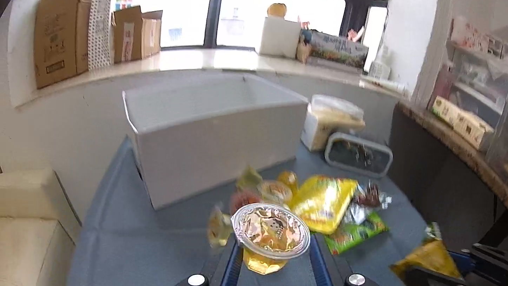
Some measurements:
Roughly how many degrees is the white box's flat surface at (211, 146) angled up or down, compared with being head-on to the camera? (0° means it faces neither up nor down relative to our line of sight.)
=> 30° down
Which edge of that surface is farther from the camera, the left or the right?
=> right
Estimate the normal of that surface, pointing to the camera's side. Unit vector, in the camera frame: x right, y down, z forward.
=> [0.58, 0.45, -0.68]
